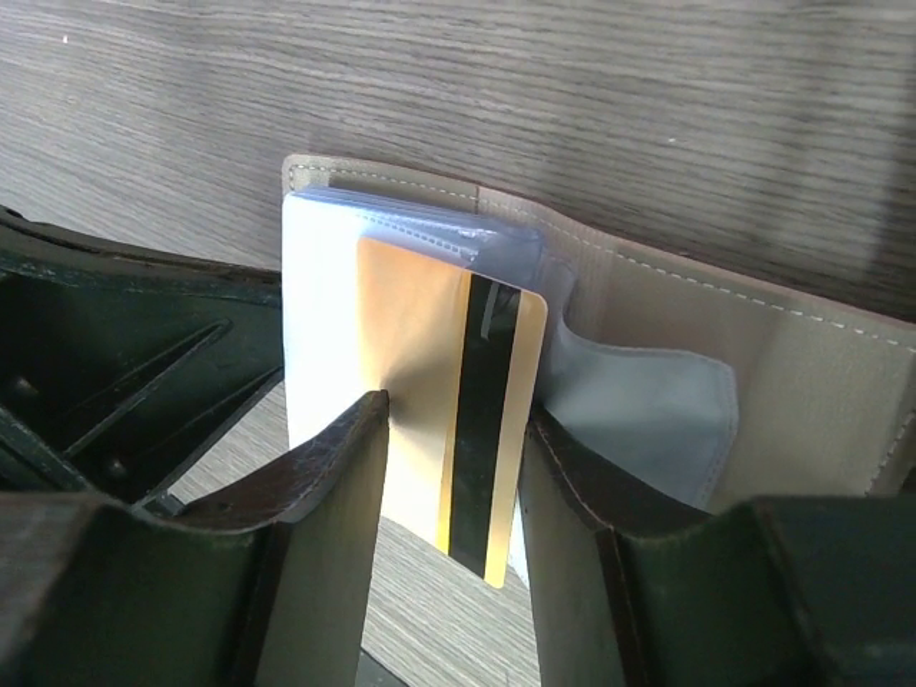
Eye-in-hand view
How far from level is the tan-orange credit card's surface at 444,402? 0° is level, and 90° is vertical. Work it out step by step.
Normal (right, down, forward): [-0.55, 0.30, -0.78]
Up: [-0.55, 0.31, -0.77]
Result: 1°
